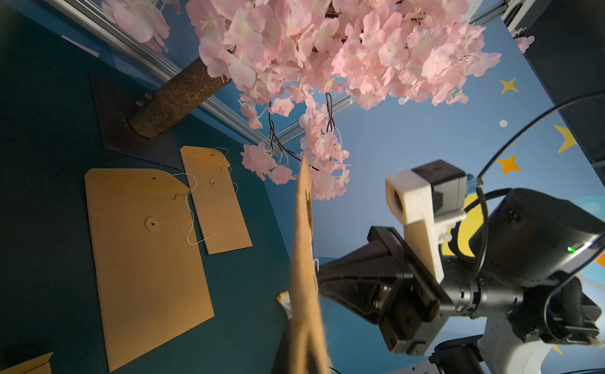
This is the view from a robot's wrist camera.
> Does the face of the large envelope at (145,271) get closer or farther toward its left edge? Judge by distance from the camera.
closer
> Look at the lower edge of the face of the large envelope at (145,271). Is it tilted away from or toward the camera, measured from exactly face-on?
toward the camera
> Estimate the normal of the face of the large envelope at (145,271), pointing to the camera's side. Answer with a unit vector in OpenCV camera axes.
x=0.89, y=-0.39, z=-0.24
